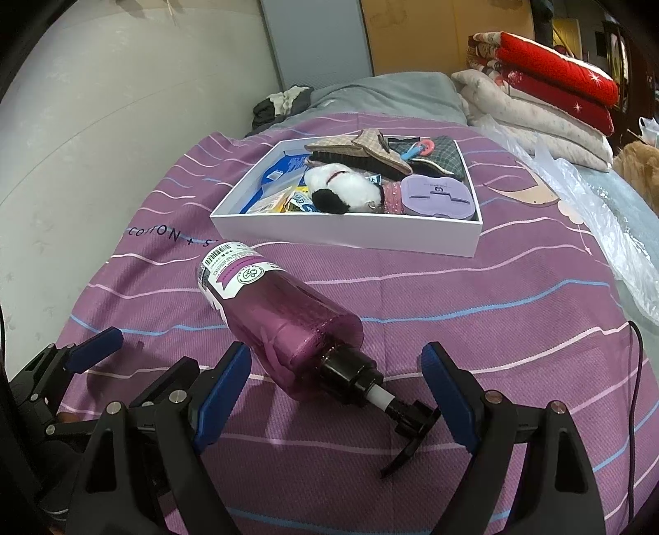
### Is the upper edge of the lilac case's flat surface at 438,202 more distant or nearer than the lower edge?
More distant

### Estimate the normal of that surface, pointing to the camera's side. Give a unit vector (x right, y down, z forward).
[-0.16, -0.47, -0.87]

